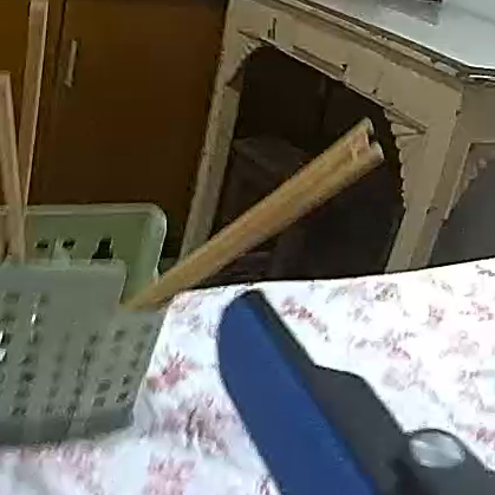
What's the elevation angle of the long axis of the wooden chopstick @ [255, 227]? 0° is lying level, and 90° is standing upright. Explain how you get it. Ends: left [127, 311]; right [378, 136]
Axis, right to left (right, down, forward): x=-0.80, y=0.52, z=0.30
Up: x=0.26, y=-0.86, z=-0.43
Result: 52 degrees
